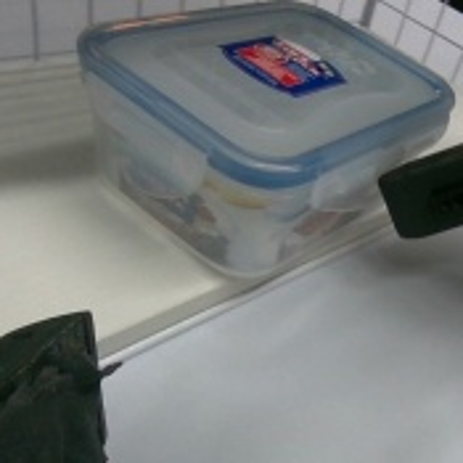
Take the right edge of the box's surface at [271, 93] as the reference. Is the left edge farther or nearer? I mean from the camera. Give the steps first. Normal (right, down, forward): [0.14, -0.74, -0.66]
Result: nearer
